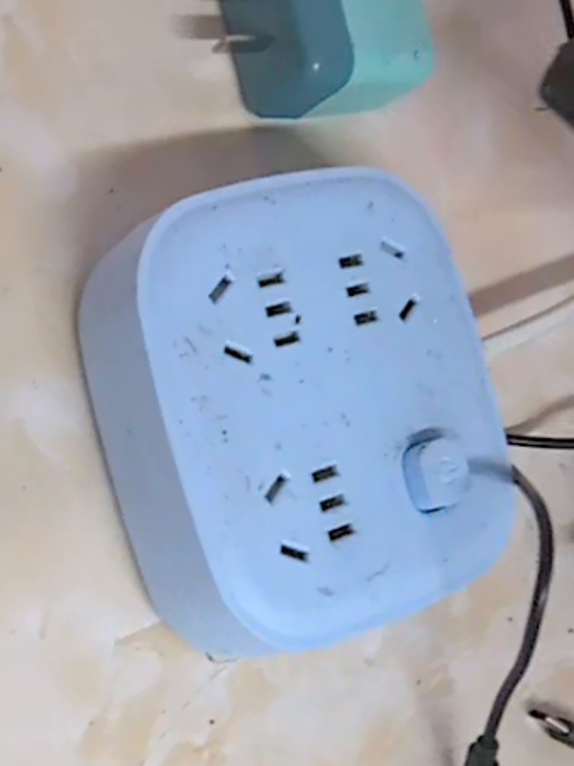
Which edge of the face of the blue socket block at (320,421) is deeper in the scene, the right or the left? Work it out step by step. Normal (right, down, forward): x=0.64, y=-0.24, z=-0.73
Result: the right edge
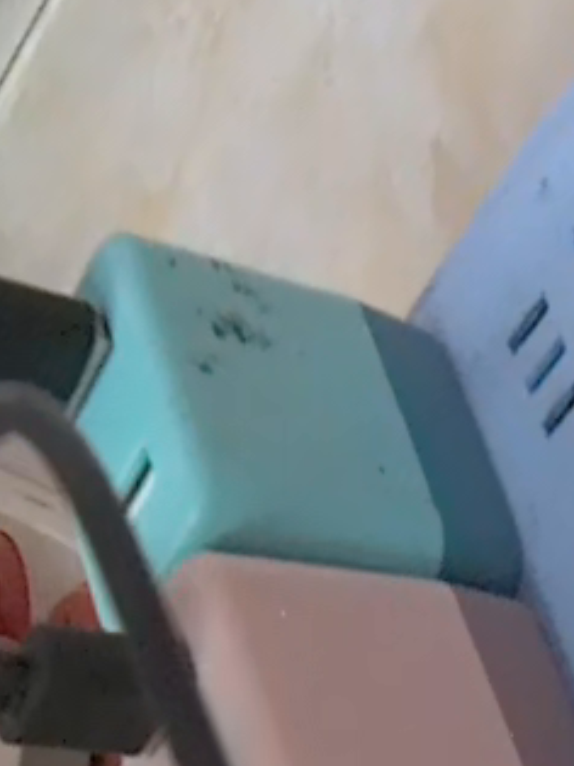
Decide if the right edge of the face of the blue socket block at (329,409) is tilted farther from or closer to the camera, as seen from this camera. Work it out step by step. Normal (right, down, forward): x=0.49, y=-0.70, z=-0.53
Result: farther from the camera
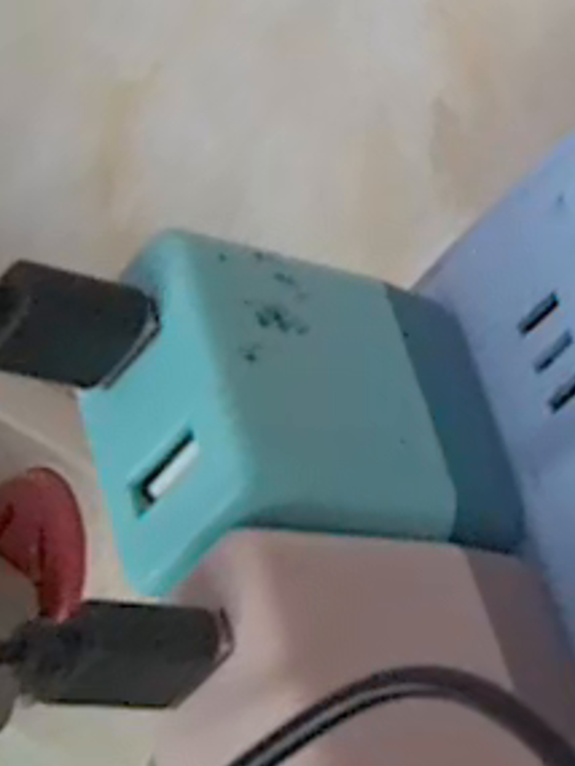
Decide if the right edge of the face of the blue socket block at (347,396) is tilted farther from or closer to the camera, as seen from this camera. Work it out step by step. Normal (right, down, forward): x=0.55, y=-0.61, z=-0.57
Result: farther from the camera
